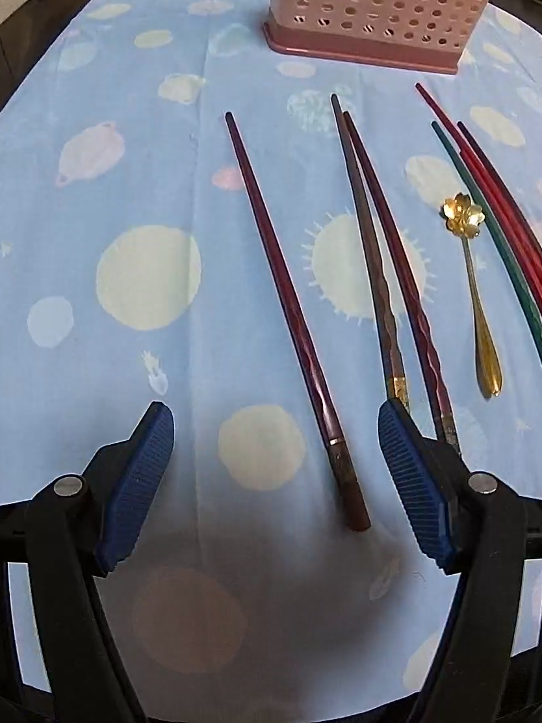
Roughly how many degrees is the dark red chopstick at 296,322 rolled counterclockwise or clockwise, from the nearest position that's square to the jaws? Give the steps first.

Ends: upper 226,112; lower 362,531
Axis, lower to upper (right, down, forward): x=-0.27, y=-0.93, z=0.27
Fingers: x=-0.01, y=-0.41, z=0.91
Result: CCW by 20 deg

